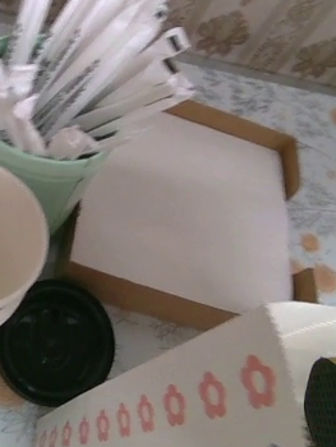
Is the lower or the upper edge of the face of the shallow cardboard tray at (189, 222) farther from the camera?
Upper.
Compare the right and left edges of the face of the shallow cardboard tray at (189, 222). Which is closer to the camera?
Left.
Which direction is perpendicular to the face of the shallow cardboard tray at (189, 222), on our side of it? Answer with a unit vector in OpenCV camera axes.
(0.41, -0.48, -0.78)
